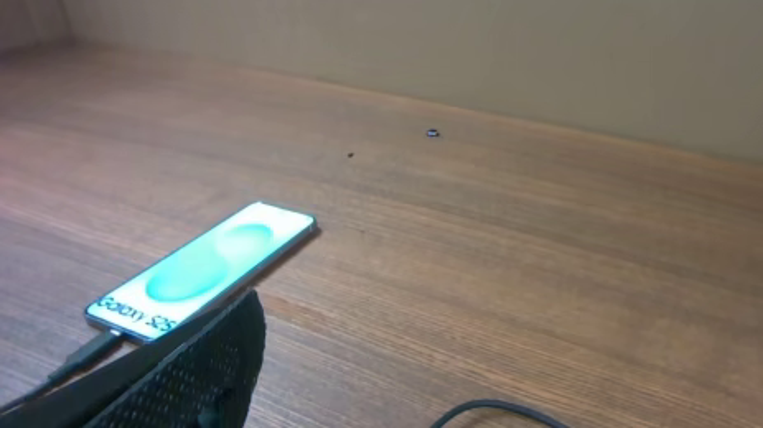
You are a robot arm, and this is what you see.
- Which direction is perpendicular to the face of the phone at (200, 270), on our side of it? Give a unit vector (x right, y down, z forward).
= (-0.09, -0.84, -0.53)
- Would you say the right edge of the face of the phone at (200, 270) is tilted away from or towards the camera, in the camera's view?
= Towards the camera
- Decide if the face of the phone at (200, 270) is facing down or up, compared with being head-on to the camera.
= Up
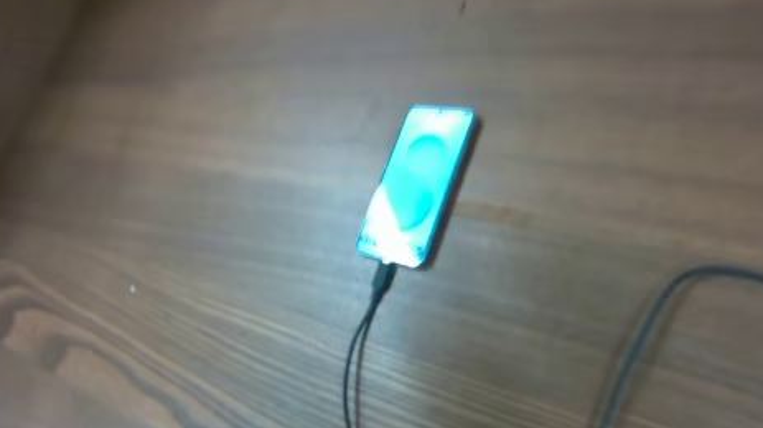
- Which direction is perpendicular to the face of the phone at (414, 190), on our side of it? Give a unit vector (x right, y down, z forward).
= (-0.47, -0.40, -0.79)
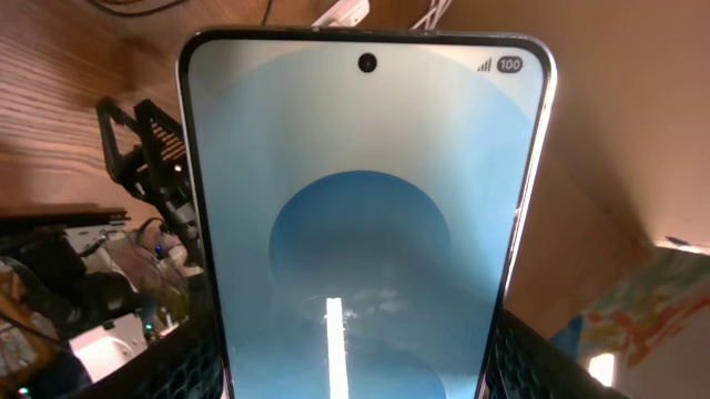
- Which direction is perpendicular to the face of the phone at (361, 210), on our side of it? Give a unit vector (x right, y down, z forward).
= (0.01, 0.35, -0.94)
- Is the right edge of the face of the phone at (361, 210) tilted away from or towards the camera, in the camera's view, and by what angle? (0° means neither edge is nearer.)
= 1° away from the camera
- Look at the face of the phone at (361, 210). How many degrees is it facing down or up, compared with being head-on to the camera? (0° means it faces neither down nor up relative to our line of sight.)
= 22° down
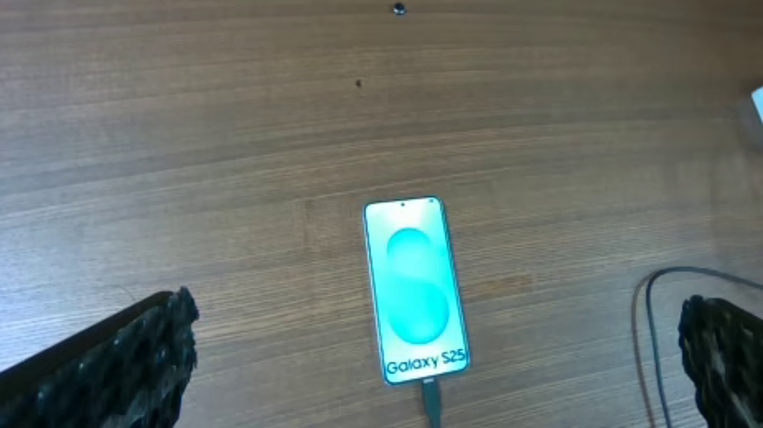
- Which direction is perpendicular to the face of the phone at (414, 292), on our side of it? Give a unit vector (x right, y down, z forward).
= (0.11, -0.24, -0.96)
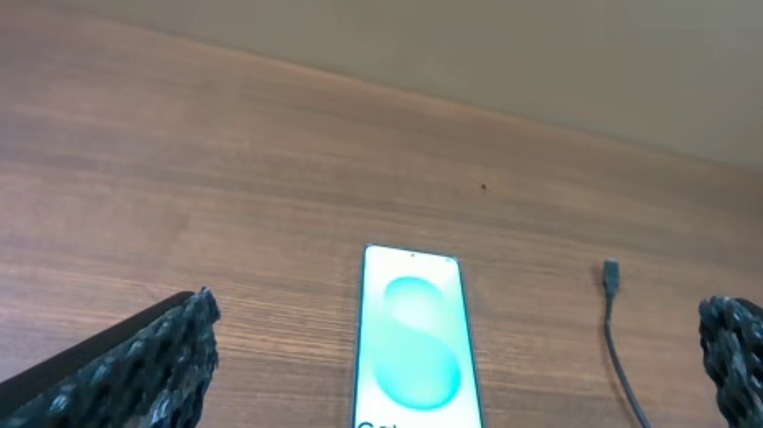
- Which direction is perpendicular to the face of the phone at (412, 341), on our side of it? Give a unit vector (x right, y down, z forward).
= (0.22, -0.76, -0.61)
